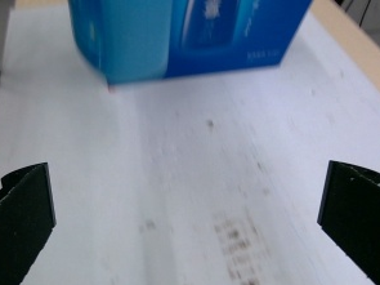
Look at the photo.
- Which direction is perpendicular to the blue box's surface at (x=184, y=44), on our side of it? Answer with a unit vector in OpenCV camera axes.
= [0.26, 0.81, -0.53]
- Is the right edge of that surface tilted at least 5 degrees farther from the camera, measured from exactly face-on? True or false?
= true
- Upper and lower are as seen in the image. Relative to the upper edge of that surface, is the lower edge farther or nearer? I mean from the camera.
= farther
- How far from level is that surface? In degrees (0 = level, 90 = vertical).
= 90 degrees
